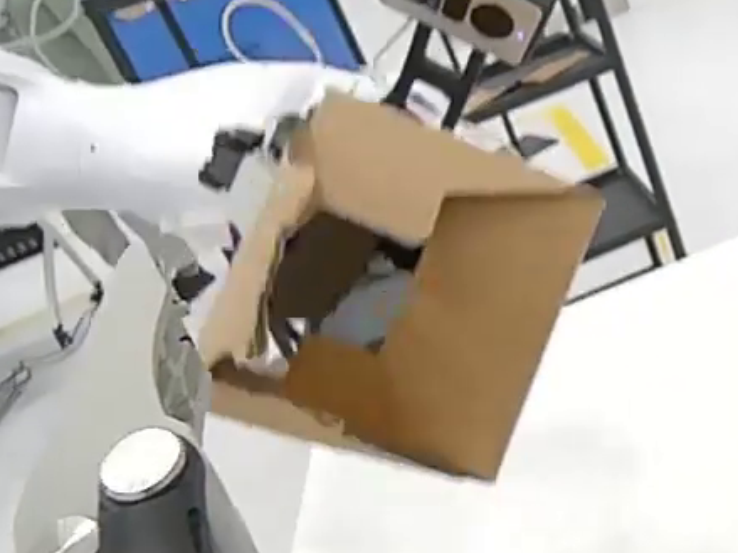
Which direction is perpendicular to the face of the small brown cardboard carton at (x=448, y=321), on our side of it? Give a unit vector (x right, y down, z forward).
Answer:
x=-0.03, y=-0.01, z=-1.00
